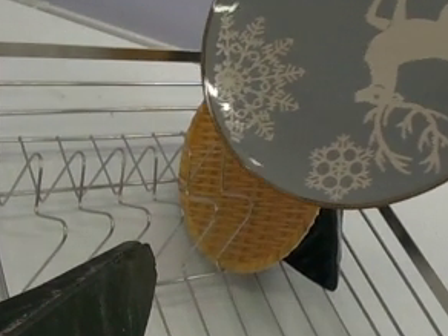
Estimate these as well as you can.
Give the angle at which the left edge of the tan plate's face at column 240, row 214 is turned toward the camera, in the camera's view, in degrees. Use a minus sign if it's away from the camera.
-47
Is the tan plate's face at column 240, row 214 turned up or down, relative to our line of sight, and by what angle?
Up by 7 degrees.
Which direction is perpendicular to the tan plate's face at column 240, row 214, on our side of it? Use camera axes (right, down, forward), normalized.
x=-0.75, y=-0.14, z=-0.65
